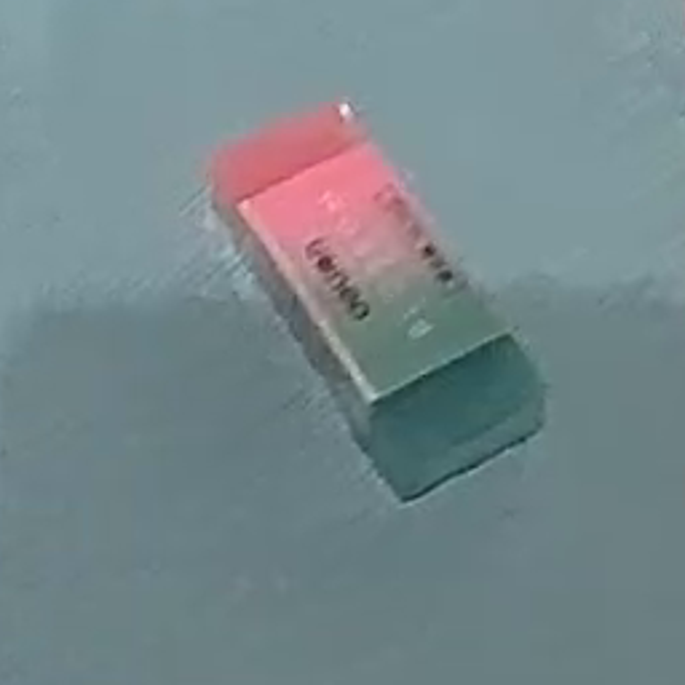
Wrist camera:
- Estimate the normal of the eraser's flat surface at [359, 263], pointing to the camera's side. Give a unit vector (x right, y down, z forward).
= [0.04, -0.51, -0.86]
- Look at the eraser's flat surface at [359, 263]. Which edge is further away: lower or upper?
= upper
